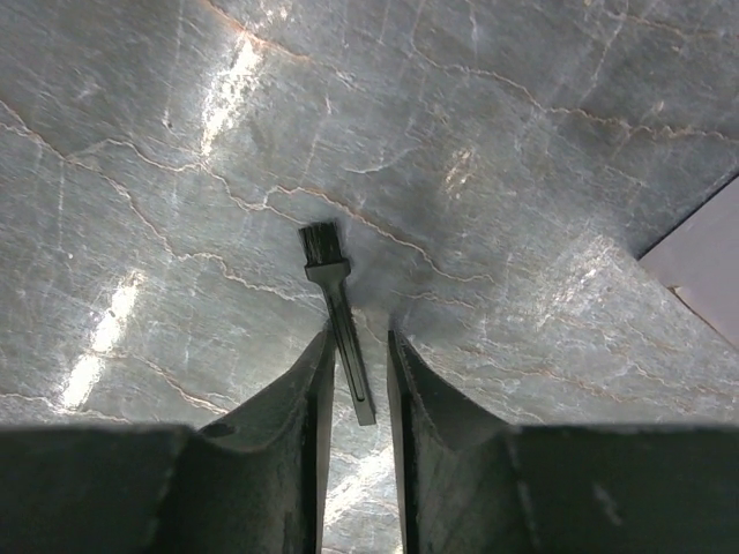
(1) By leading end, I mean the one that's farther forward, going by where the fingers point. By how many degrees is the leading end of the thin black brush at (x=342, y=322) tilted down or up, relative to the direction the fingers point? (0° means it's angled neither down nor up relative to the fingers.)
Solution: 69° up.
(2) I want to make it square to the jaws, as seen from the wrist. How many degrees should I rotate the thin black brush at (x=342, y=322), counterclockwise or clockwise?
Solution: Turn it 12° clockwise.
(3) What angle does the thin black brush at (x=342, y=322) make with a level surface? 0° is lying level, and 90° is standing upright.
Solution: 1°.
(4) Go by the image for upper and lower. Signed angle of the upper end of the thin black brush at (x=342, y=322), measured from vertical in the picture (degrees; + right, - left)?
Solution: -15
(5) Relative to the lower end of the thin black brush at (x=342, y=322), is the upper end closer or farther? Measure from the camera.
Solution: Closer.
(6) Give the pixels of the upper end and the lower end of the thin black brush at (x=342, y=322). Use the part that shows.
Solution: (x=315, y=223) and (x=369, y=425)
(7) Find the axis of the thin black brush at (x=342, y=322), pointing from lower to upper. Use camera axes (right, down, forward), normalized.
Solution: x=-0.19, y=-0.86, z=-0.47
